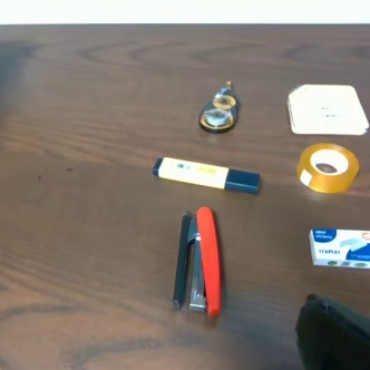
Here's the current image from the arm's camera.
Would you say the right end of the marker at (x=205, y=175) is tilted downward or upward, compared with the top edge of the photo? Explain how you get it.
Ends: right (x=259, y=185); left (x=153, y=166)
Result: Downward
